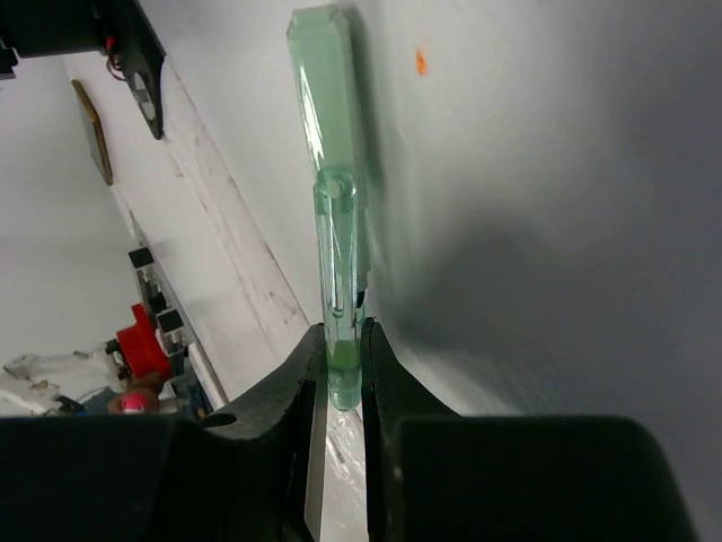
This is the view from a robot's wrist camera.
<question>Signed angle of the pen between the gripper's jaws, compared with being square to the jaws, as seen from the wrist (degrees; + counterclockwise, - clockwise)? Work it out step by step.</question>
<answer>Ends: upper 323,5; lower 350,410
Axis, lower to upper (right, down, forward): (-0.05, -0.94, -0.32)
Fingers: (0.00, -0.76, 0.65)
Result: 2</answer>
